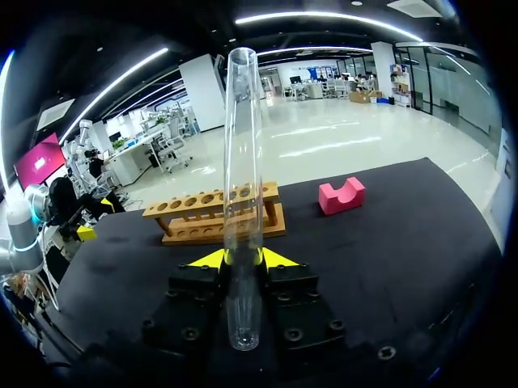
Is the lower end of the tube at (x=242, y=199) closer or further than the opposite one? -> Closer.
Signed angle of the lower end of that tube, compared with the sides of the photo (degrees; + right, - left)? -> 2
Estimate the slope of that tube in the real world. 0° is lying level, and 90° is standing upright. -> 46°.
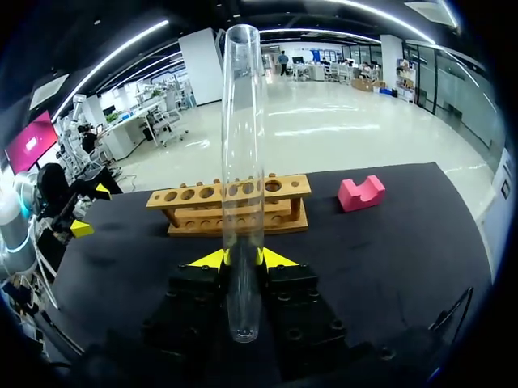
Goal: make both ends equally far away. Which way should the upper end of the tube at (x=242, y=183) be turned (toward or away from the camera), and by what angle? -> Turn it 4° away from the camera.
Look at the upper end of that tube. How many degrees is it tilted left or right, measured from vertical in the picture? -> 0°.
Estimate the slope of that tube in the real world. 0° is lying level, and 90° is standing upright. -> 50°.
